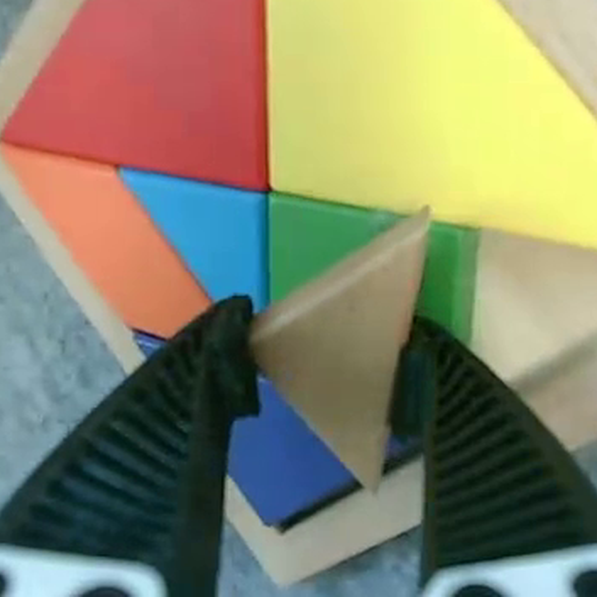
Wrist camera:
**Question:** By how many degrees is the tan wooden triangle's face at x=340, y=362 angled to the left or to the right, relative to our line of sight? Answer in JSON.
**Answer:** {"direction": "left", "degrees": 6}

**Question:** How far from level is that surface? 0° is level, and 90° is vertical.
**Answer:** 26°

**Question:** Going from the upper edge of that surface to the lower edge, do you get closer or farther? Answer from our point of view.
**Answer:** farther

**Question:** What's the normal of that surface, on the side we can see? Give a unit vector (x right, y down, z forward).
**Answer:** [-0.14, 0.53, -0.84]

